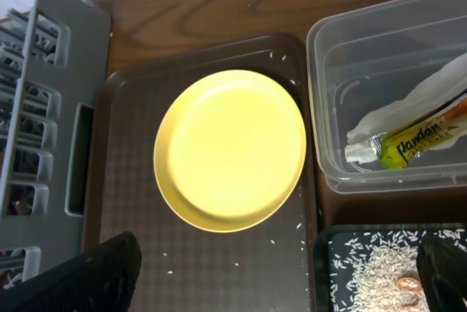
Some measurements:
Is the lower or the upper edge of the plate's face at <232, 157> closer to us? lower
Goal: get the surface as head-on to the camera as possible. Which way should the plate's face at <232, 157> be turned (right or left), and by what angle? turn it right by 25 degrees
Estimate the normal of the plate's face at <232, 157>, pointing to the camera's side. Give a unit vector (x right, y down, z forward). (-0.41, -0.18, -0.90)
